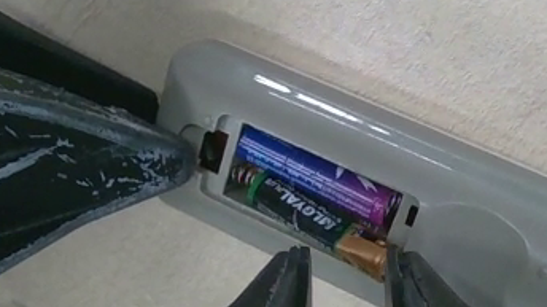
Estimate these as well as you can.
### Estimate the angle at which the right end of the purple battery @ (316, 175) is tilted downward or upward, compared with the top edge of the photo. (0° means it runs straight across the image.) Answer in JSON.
{"direction": "down", "degrees": 26}

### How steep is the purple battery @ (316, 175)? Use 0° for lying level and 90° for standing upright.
1 degree

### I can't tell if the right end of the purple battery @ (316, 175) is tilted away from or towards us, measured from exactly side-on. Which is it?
towards

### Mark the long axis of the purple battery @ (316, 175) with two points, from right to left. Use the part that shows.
(394, 213) and (238, 137)

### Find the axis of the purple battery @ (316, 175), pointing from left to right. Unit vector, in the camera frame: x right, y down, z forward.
(0.85, 0.42, -0.31)

